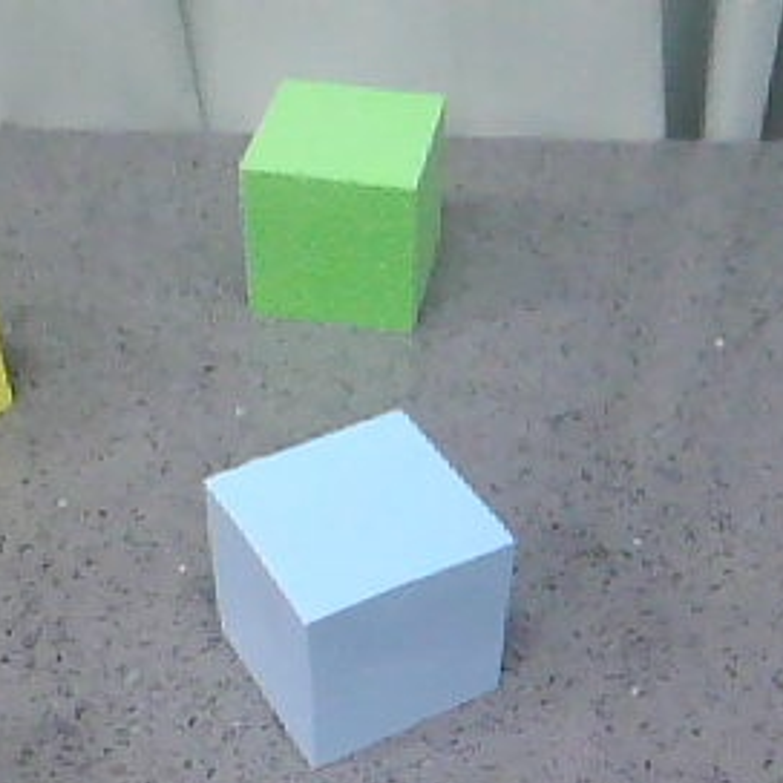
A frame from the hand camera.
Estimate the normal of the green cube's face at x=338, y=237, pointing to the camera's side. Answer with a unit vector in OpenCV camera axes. [-0.17, 0.64, -0.75]
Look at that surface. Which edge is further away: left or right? the left edge
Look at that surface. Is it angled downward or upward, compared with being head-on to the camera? downward
